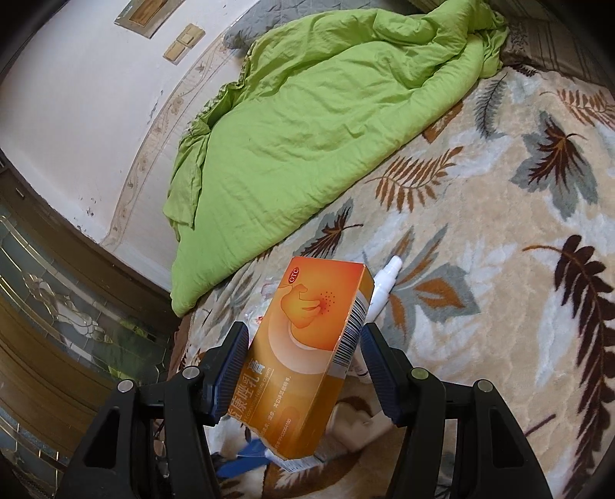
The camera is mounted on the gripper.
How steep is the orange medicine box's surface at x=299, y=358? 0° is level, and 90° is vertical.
25 degrees
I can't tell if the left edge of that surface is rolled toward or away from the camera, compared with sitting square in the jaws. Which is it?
Away
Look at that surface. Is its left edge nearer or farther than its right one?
Farther
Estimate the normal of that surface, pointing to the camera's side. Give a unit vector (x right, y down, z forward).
[-0.37, -0.55, -0.75]
